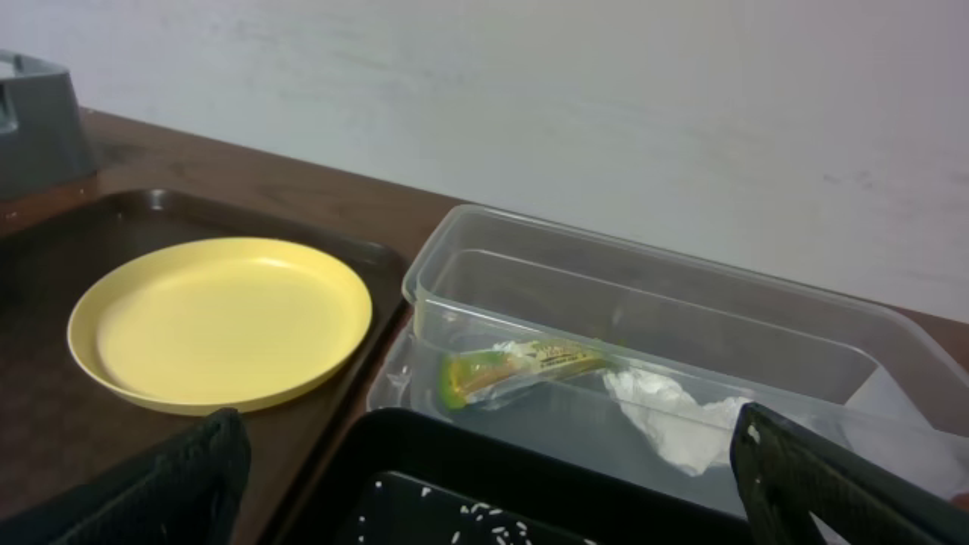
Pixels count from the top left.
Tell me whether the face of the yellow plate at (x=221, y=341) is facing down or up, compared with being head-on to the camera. Up
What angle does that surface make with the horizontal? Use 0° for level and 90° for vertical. 2°
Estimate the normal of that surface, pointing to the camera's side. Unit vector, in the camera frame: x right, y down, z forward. x=0.18, y=-0.83, z=-0.52
